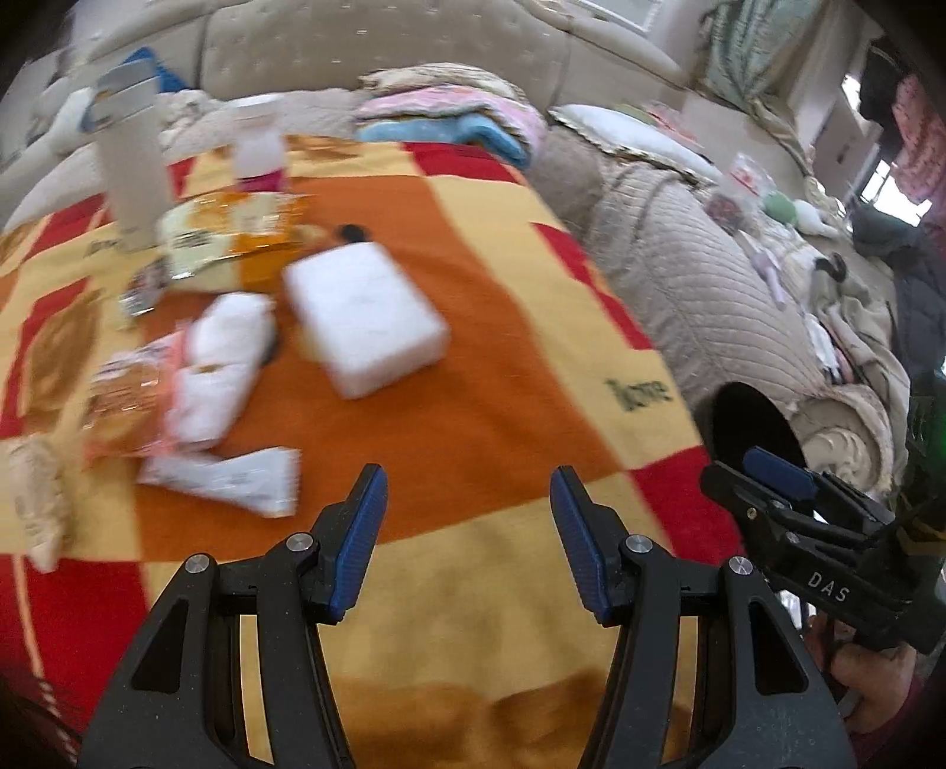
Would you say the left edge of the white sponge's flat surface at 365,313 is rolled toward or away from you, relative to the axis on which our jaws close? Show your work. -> Normal (right, down, forward): (0.22, -0.50, -0.84)
Line between the fingertips: (1.00, 0.01, 0.03)
Result: Toward
